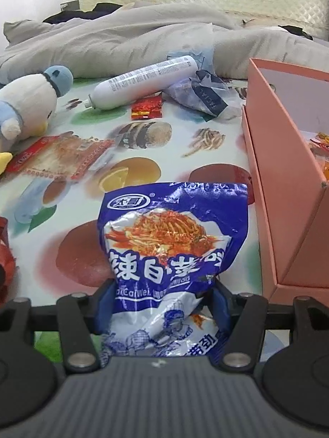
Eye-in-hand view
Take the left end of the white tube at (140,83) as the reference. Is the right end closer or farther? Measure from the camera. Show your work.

Ends: right (196,64); left (85,106)
Axis, left to right (right, down, forward): x=0.90, y=-0.43, z=0.07
Result: farther

